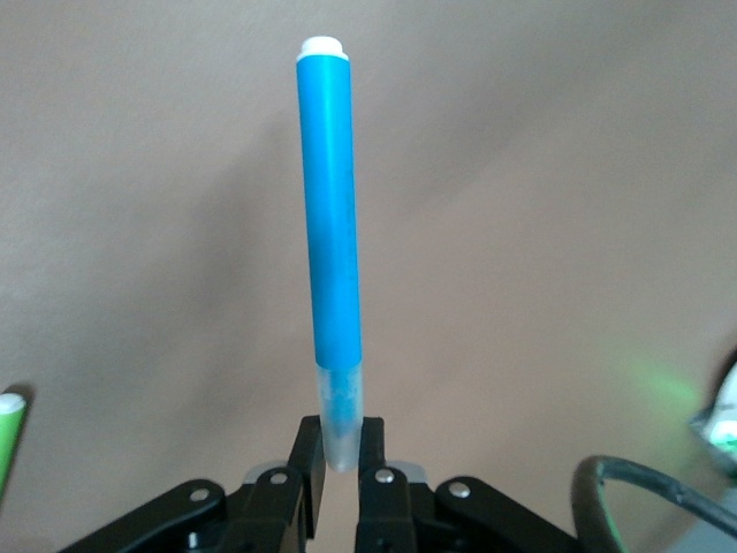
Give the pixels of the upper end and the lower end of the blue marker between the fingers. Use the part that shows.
(322,37) and (341,471)
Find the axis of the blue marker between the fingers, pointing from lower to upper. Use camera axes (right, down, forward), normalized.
(-0.02, -0.95, -0.30)
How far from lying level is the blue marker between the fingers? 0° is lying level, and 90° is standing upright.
4°.
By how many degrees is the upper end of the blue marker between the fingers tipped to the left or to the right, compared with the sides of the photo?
To the left by 3°.
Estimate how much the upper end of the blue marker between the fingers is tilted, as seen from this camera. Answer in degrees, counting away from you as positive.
-19
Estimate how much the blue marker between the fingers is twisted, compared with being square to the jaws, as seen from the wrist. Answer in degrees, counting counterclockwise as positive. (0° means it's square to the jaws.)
0
